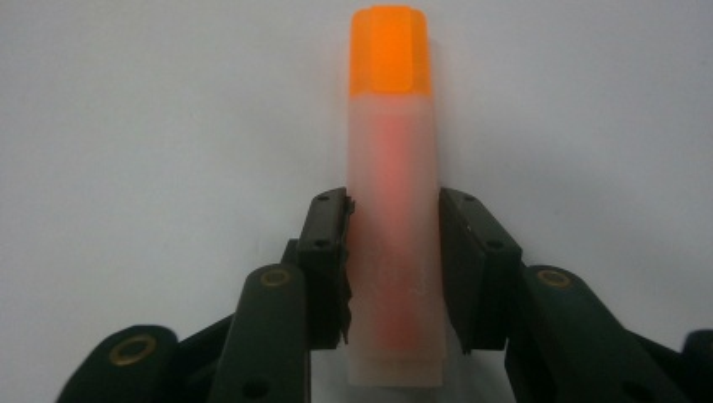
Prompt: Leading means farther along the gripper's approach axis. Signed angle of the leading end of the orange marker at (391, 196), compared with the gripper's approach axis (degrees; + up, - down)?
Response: 63

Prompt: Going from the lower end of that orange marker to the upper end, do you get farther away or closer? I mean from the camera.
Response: Farther away.

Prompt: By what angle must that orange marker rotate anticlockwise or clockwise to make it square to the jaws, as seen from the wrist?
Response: Turn it clockwise by 1 deg.

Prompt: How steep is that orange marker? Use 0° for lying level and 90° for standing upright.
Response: 9 deg.

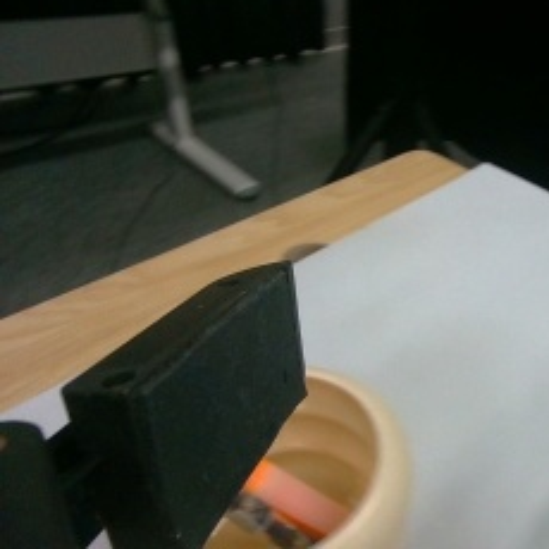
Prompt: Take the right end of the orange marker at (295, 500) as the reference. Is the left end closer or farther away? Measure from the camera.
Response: Farther away.

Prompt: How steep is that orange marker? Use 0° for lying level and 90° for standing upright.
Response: 7 deg.

